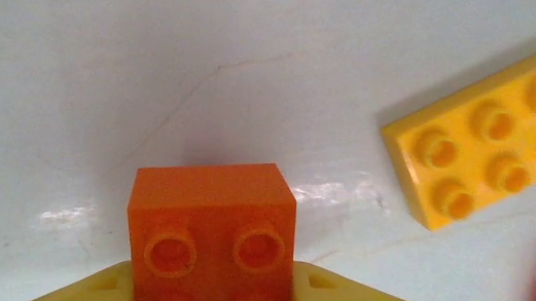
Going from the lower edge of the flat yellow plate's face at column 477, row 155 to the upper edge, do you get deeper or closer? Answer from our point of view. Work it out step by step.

Normal (right, down, forward): x=0.18, y=0.23, z=-0.96
Result: Closer

